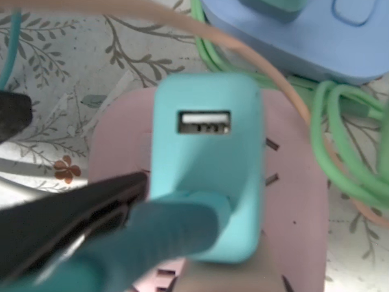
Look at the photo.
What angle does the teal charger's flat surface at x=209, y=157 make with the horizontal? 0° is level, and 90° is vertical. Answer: 1°
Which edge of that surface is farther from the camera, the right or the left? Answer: the left edge
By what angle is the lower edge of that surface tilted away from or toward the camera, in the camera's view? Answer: away from the camera by 5°
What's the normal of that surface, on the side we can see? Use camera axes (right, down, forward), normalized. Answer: (-0.23, 0.04, -0.97)
